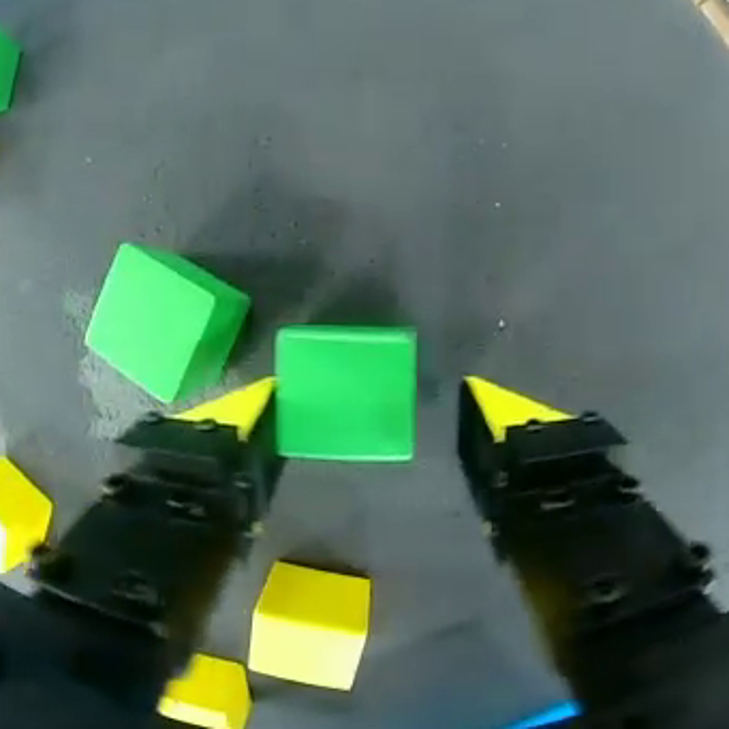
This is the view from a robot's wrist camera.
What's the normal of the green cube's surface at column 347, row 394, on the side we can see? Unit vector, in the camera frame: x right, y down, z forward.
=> [-0.06, 0.15, -0.99]
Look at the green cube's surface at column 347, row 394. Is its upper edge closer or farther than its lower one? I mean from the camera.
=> closer
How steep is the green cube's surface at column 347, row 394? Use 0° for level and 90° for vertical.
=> 1°
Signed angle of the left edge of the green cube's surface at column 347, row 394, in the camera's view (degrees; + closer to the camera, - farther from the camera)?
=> -6
